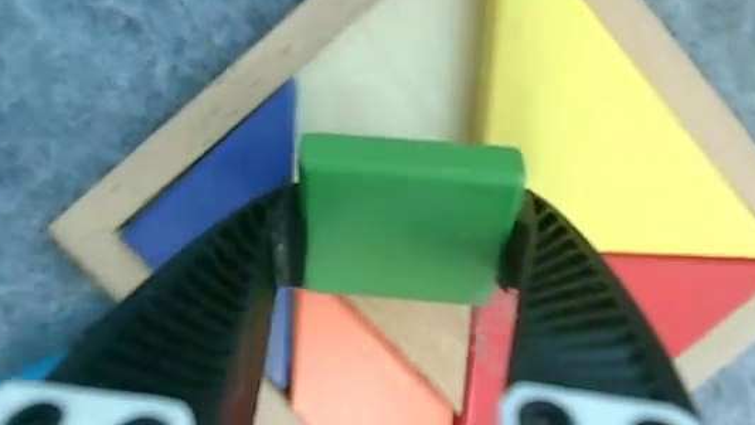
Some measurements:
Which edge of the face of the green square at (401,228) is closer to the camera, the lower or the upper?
upper
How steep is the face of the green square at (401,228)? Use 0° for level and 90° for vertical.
27°
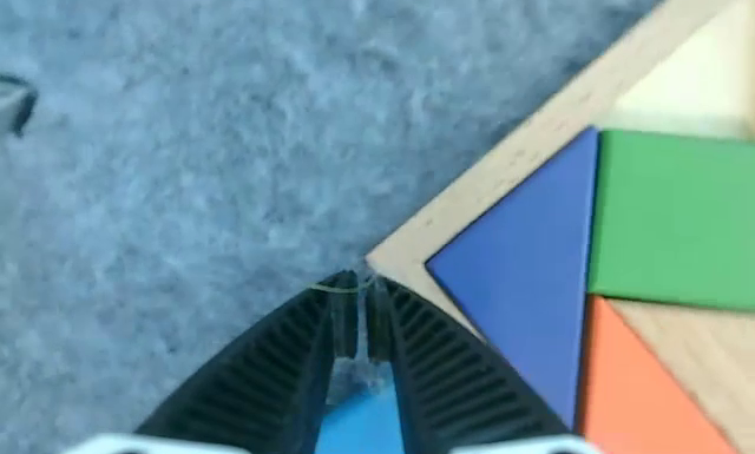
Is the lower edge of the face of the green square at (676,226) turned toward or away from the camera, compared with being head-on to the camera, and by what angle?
away by 5°
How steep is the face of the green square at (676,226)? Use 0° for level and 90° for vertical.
2°
